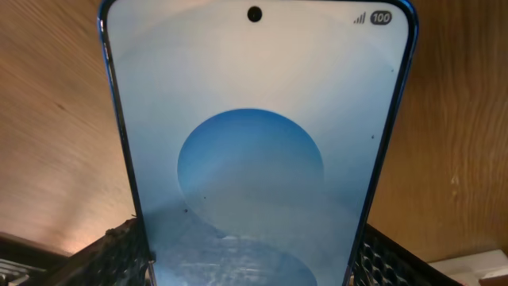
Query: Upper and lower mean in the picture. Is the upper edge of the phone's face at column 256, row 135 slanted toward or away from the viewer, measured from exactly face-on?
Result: Toward
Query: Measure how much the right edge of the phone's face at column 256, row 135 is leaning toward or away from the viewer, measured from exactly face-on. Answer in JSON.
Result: {"direction": "toward", "degrees": 2}
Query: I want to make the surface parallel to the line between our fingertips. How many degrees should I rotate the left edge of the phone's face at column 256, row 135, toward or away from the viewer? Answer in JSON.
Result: {"turn": "toward", "degrees": 2}
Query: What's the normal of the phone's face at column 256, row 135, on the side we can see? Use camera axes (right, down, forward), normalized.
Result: x=-0.04, y=0.38, z=-0.92
